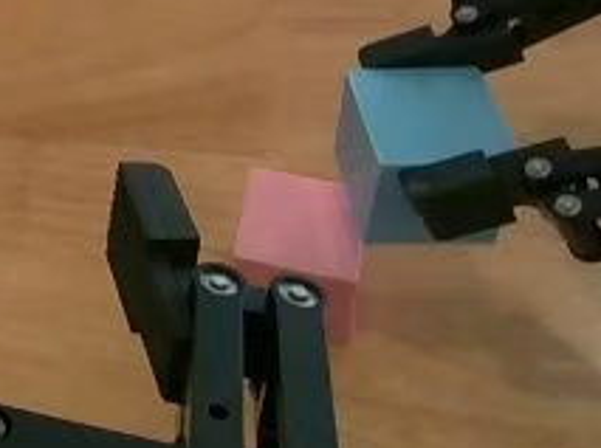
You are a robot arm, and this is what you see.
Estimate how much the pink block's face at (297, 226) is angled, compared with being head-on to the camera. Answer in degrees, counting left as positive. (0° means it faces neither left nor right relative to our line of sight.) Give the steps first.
Normal (right, down, forward): x=0.07, y=-0.59, z=-0.80
Result: -5
